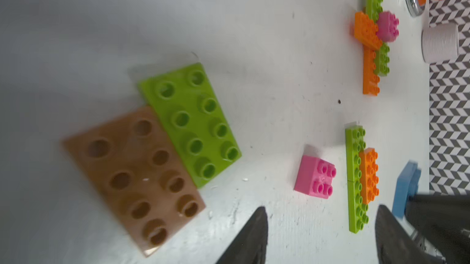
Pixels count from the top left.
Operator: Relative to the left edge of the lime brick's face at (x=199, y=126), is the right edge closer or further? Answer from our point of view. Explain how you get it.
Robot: Normal (right, down, forward): x=0.49, y=0.09, z=-0.87
Result: further
